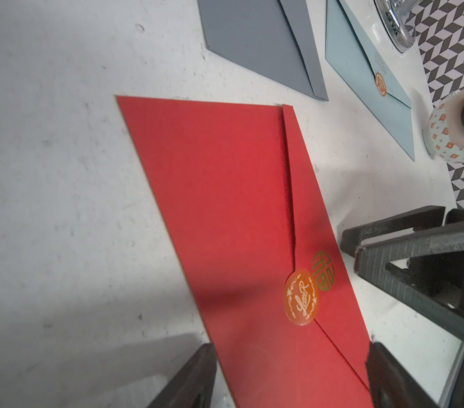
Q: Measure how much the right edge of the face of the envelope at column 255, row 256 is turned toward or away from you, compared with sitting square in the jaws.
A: Away by 41°.
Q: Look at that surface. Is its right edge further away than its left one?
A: Yes.
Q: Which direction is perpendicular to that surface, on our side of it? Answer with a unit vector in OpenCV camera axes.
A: x=0.50, y=-0.24, z=-0.84
